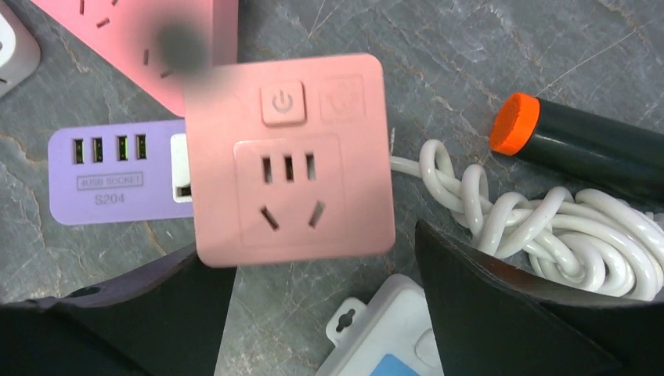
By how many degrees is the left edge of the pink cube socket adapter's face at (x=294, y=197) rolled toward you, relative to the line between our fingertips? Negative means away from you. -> 2
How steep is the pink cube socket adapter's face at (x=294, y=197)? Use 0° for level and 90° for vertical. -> 5°
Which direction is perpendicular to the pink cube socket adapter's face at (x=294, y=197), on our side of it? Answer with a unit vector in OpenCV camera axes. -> x=0.04, y=0.02, z=-1.00
